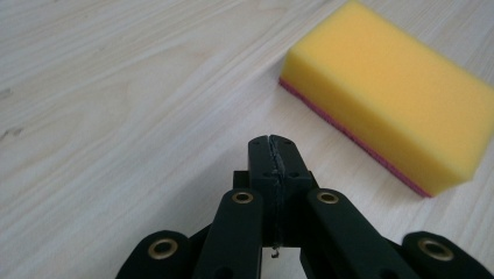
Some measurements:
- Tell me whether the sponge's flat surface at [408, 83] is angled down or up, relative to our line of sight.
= up
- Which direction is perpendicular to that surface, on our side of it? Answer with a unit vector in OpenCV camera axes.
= x=0.10, y=-0.42, z=-0.90
